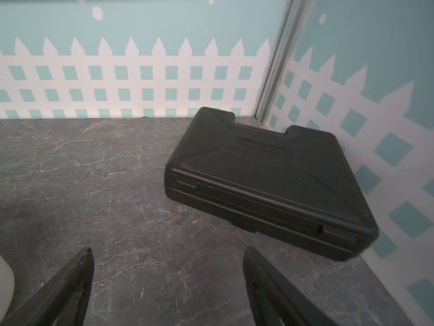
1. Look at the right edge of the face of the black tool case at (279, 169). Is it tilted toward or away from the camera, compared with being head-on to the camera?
Away from the camera.
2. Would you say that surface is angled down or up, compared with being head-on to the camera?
Up.
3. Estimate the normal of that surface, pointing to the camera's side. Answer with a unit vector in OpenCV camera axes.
x=0.18, y=-0.74, z=-0.65
